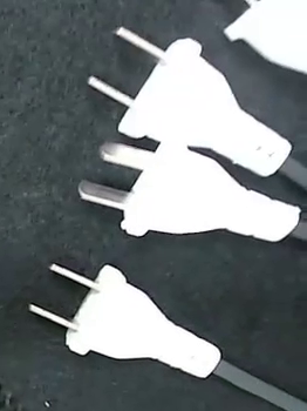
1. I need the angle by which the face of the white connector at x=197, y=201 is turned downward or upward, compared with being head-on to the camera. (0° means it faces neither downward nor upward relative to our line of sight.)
7 degrees down
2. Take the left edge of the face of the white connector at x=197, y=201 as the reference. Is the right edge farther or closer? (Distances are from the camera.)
farther
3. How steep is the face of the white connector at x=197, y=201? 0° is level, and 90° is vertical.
1 degree
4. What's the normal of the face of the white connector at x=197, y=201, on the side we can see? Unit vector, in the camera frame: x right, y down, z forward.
x=0.29, y=0.12, z=-0.95
